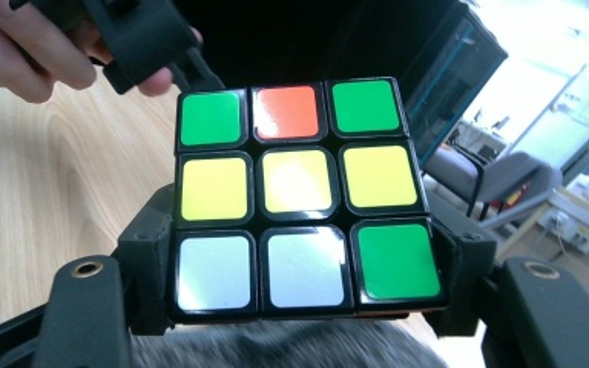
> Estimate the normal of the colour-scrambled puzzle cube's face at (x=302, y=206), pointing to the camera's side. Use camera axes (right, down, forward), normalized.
x=0.01, y=-0.38, z=-0.92
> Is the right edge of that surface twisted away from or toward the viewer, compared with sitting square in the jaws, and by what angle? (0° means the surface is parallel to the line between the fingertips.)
Toward by 5°.
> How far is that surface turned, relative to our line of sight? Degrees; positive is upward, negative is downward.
19
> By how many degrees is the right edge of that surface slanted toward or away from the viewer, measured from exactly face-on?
Away by 2°.
